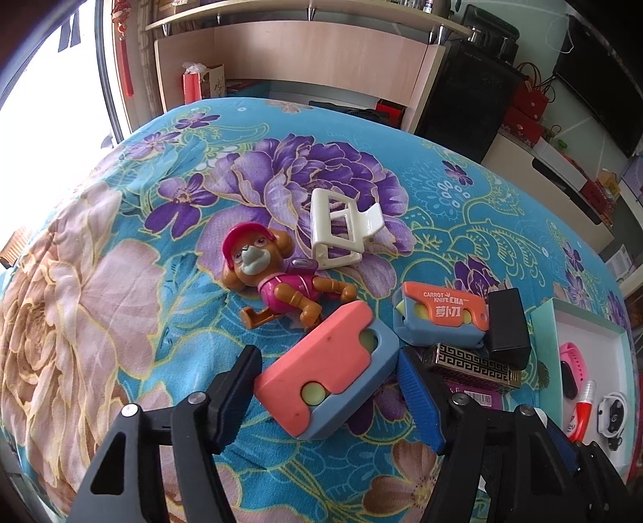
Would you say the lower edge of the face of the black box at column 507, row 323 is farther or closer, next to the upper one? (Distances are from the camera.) closer
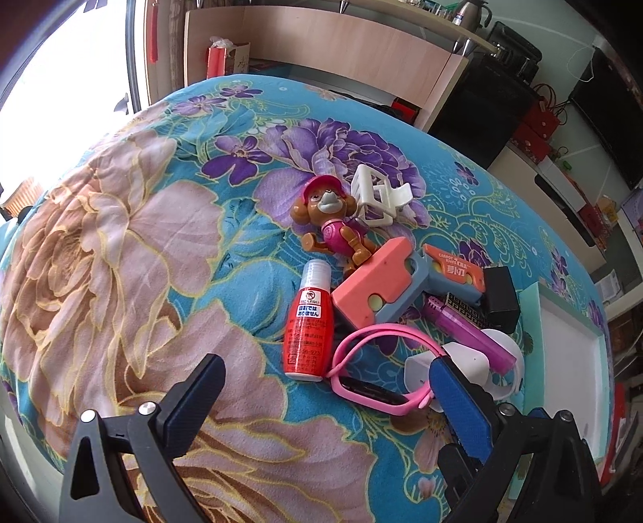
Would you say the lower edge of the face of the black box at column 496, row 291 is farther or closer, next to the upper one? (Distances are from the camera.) closer
